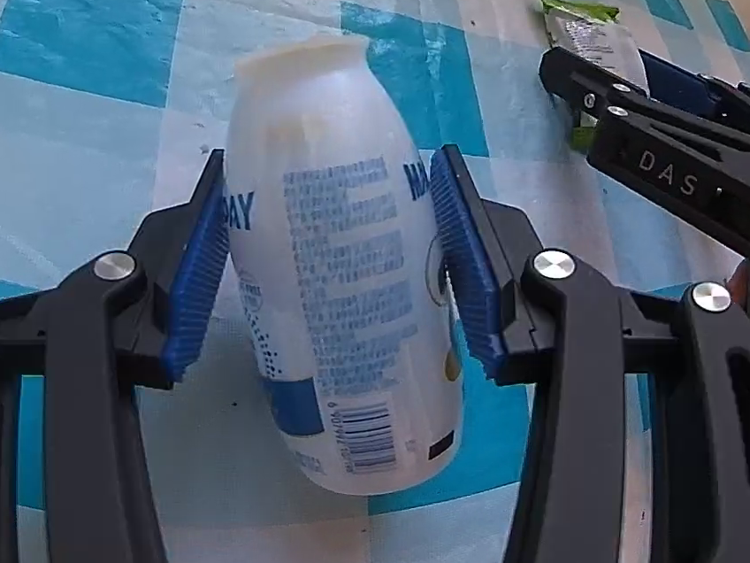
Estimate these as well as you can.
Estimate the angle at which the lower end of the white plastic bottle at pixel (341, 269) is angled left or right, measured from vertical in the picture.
12 degrees right

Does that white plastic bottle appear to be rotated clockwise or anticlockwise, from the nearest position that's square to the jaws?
anticlockwise

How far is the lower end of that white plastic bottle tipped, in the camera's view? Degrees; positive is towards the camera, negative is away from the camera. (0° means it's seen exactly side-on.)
-3

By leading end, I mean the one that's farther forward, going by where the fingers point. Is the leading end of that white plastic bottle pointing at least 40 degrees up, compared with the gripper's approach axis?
yes

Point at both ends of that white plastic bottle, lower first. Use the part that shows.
(389, 492) and (297, 40)

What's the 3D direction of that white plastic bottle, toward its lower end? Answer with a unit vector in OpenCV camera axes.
[0.20, 0.98, 0.08]

